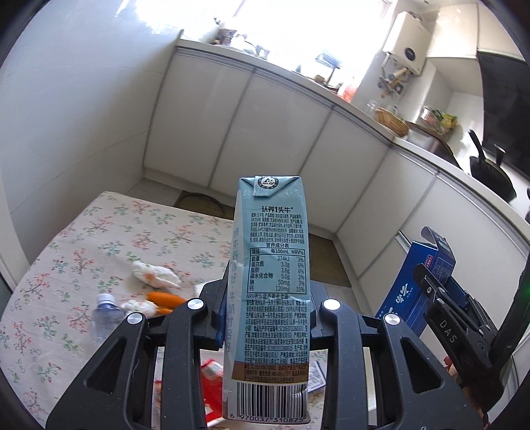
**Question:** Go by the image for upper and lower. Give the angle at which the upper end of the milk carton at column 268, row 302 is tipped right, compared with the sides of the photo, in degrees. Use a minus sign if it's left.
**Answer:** 1

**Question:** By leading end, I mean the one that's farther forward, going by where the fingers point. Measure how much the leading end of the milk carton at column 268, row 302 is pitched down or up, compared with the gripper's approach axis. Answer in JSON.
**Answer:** {"direction": "up", "degrees": 49}

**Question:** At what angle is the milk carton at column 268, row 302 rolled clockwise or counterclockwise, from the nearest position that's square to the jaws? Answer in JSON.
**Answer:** {"direction": "clockwise", "degrees": 2}

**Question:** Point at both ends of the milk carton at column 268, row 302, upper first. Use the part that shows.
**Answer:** column 270, row 175 and column 264, row 425

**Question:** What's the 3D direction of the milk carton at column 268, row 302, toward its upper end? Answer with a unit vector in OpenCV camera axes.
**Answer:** x=0.03, y=-0.90, z=0.45

